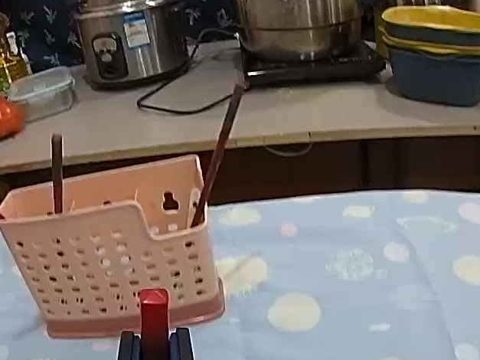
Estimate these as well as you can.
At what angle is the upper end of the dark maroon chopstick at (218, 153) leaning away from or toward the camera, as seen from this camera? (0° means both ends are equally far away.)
toward the camera by 6 degrees
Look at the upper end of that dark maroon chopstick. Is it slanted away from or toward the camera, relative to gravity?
away from the camera
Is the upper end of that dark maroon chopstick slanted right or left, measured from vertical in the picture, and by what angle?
right by 18 degrees
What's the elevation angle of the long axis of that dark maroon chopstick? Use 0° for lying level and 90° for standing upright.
57 degrees
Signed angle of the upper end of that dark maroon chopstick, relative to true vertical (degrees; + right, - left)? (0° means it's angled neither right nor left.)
29
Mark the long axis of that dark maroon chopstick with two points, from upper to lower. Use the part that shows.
(241, 79) and (194, 228)
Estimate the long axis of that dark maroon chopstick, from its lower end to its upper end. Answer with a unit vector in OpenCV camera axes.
x=0.32, y=-0.94, z=-0.14
